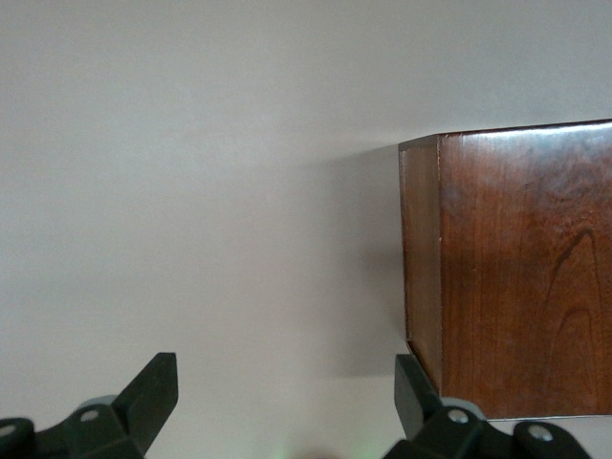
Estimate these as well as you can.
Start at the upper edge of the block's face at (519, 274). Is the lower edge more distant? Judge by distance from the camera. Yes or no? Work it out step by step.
Normal (right, down, forward): x=-0.04, y=0.17, z=-0.99
Result: yes

